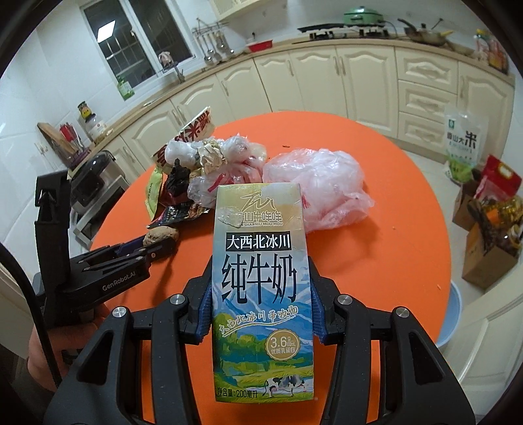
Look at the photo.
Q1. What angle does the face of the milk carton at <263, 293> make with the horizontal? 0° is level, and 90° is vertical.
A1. 20 deg.

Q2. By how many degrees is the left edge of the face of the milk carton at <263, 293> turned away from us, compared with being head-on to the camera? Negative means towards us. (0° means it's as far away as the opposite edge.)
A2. 1

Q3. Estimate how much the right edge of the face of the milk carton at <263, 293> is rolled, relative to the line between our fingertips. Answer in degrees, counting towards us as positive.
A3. 3

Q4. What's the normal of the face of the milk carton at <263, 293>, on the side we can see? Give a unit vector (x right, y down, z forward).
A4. [-0.03, -0.47, -0.88]

